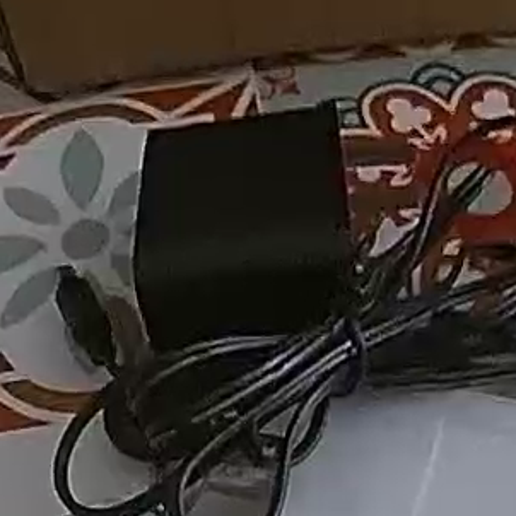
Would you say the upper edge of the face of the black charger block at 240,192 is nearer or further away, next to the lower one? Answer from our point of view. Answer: further away
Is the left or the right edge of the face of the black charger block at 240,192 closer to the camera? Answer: right
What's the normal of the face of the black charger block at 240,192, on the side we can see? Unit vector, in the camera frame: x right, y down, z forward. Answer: (-0.12, -0.70, -0.71)
